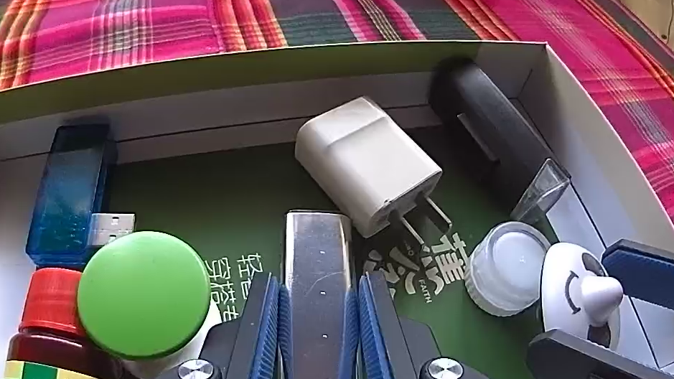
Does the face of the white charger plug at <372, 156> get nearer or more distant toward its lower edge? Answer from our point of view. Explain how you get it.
Normal (right, down, forward): (0.18, -0.54, -0.82)
Result: Nearer.
